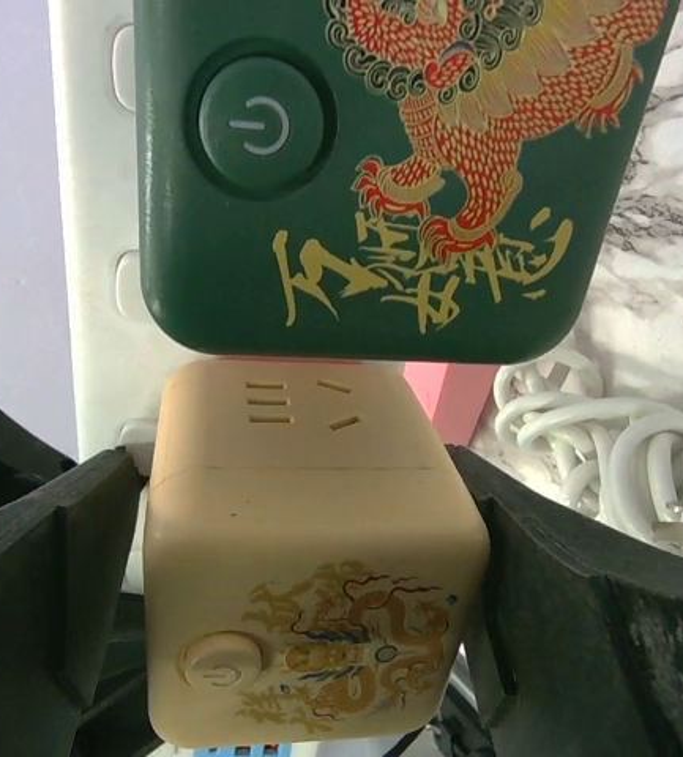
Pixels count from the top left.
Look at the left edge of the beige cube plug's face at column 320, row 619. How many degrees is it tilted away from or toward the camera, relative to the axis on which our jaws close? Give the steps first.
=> Normal (right, down, forward): x=0.15, y=0.40, z=-0.90
Line between the fingertips: x=1.00, y=-0.01, z=0.05
Result: 6° toward
